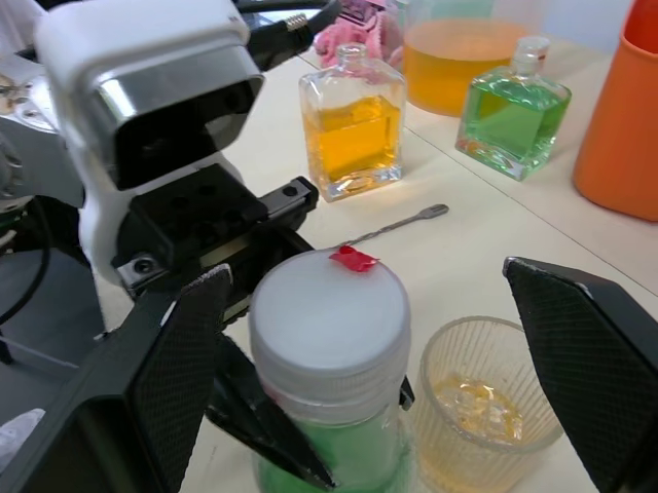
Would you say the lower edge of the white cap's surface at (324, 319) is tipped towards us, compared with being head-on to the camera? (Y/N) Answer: Y
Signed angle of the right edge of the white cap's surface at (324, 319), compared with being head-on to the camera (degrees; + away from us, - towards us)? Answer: -5
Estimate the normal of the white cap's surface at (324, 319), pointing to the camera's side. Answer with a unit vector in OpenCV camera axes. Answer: [-0.06, -0.70, -0.71]
